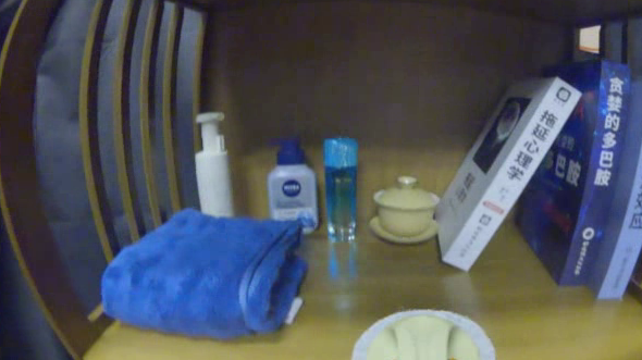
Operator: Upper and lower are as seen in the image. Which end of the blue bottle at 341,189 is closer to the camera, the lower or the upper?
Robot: upper
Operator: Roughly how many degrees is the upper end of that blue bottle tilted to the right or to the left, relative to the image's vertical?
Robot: left by 1°
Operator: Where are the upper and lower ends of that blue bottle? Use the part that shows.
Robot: 341,137 and 342,242
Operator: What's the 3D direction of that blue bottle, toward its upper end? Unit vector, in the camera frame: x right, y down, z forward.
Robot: (-0.03, -0.94, -0.35)
